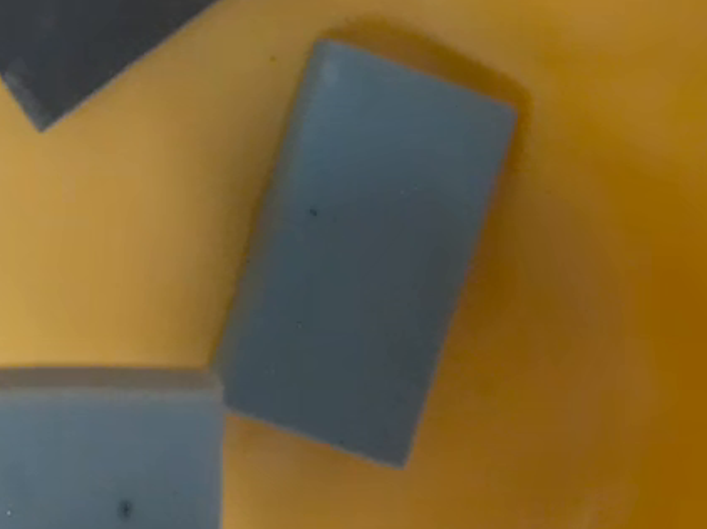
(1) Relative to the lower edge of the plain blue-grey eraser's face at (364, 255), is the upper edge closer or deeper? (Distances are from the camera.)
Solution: Closer.
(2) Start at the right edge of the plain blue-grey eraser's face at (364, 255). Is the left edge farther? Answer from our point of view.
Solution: No.
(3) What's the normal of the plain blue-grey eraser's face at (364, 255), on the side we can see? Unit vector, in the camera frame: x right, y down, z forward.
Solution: x=0.27, y=0.25, z=-0.93
